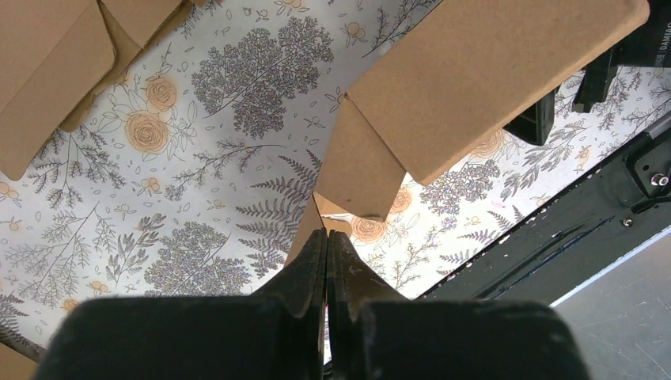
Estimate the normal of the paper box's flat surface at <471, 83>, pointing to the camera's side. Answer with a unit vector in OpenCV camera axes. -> (-0.43, -0.01, -0.90)
